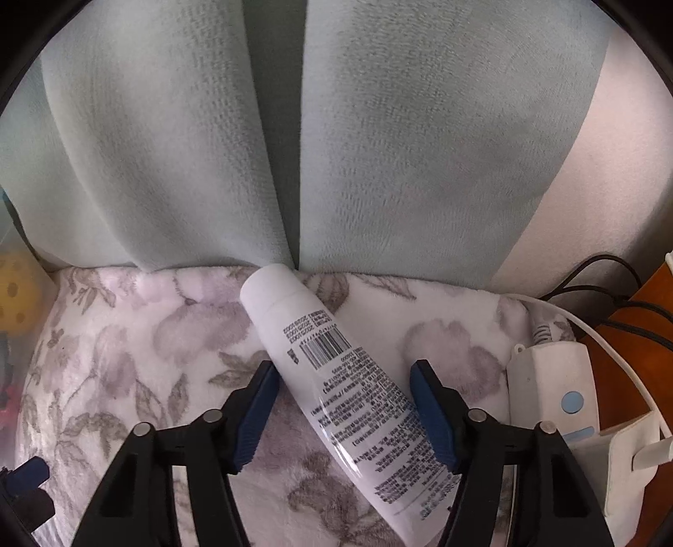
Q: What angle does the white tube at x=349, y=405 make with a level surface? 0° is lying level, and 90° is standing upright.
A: 3 deg
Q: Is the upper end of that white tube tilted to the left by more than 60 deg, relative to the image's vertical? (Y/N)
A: N
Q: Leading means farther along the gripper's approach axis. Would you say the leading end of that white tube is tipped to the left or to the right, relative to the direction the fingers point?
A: Left
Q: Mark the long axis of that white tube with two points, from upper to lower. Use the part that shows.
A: x=259, y=269 and x=449, y=527
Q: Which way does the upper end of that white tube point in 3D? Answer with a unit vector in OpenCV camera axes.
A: [-0.56, -0.67, 0.49]
